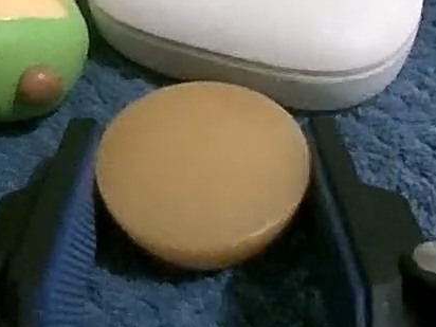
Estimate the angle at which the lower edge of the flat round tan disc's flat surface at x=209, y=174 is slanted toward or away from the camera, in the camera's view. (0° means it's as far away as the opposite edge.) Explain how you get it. Normal (right, down, forward): x=-0.10, y=-0.50, z=-0.86
Result: 29 degrees toward the camera.
